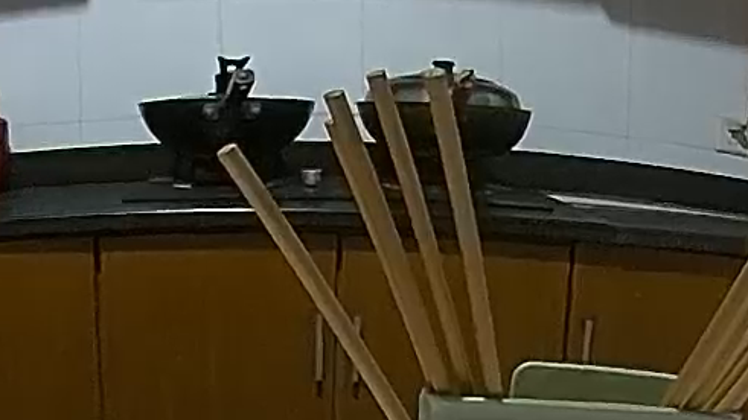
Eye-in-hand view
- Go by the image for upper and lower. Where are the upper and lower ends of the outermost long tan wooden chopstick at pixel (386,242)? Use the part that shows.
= (327,93) and (442,393)
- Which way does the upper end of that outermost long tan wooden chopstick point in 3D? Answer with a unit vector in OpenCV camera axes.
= [-0.33, -0.88, -0.33]
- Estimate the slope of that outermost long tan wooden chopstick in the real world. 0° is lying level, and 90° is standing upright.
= 63 deg
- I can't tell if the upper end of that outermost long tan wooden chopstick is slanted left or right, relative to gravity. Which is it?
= Left
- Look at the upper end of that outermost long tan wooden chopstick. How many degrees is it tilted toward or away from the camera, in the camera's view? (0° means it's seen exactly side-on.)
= 22 deg toward the camera
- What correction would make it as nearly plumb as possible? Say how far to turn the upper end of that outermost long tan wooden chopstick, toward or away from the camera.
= Turn it 17 deg away from the camera
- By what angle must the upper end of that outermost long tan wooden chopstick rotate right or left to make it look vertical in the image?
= Turn it 21 deg right
